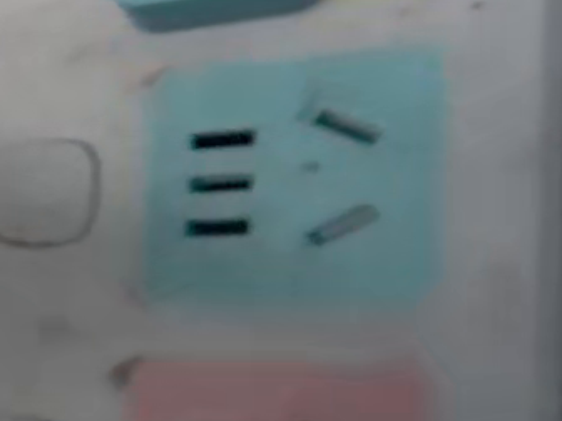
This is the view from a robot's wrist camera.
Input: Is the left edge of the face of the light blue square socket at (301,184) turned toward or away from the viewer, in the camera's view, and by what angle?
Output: 7 degrees away from the viewer
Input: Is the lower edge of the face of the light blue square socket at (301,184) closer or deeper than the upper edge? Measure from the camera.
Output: Closer
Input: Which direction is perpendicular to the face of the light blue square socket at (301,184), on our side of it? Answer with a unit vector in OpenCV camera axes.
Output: x=-0.12, y=-0.29, z=-0.95
